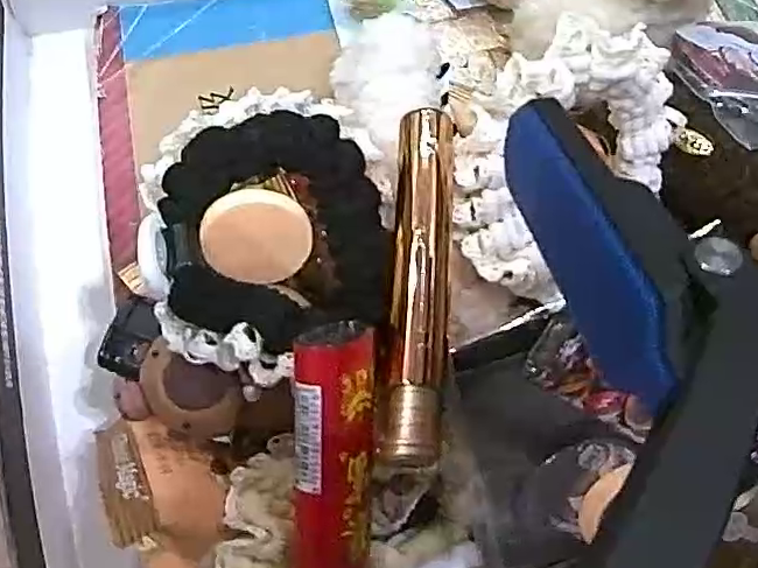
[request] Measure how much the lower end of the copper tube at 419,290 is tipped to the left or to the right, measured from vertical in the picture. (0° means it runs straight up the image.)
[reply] 3° left
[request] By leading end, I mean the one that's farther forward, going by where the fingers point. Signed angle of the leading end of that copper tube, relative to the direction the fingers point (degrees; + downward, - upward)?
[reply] -27
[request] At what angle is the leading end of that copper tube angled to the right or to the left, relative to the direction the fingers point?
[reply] 10° right
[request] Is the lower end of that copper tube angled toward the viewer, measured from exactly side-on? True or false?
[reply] true
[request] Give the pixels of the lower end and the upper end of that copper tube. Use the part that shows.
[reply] 404,468 and 425,109
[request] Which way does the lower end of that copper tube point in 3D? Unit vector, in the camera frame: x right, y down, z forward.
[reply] [-0.06, 0.95, -0.31]
